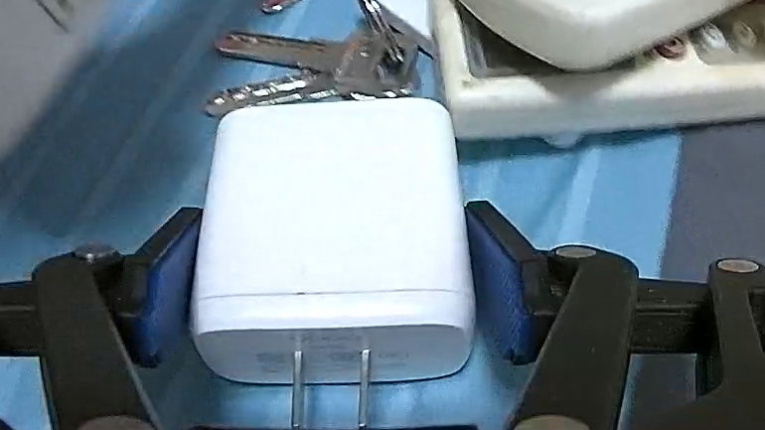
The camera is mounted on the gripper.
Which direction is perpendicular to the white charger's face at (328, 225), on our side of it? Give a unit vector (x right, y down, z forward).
[-0.02, -0.61, -0.79]
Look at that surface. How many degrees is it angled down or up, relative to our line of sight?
37° up
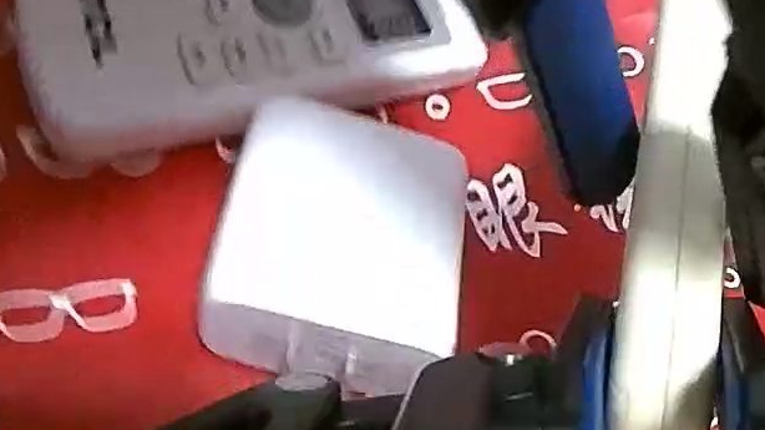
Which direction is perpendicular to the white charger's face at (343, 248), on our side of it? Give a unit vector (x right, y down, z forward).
[0.25, -0.44, -0.86]
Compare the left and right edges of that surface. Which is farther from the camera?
The right edge
